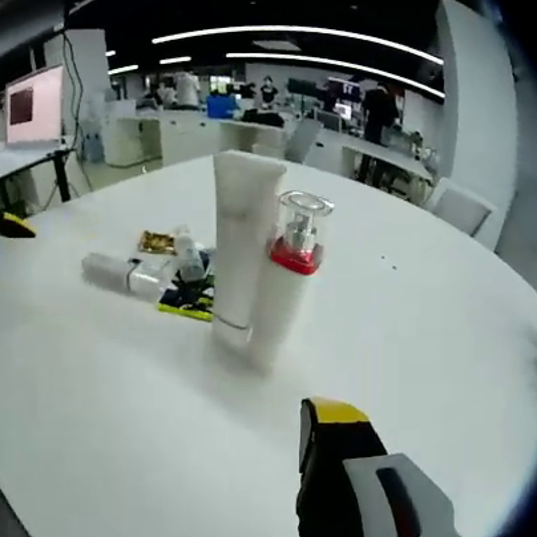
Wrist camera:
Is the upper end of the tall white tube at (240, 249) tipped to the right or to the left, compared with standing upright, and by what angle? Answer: 1 deg to the left
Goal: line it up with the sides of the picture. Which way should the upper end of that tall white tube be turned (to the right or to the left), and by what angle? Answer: turn it 5 deg to the left
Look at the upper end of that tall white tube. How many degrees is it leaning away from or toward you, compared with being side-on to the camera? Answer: 30 deg toward me
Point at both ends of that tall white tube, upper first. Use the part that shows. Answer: (245, 152) and (227, 346)
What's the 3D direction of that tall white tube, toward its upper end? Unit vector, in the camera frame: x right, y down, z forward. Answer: (0.15, -0.86, -0.48)
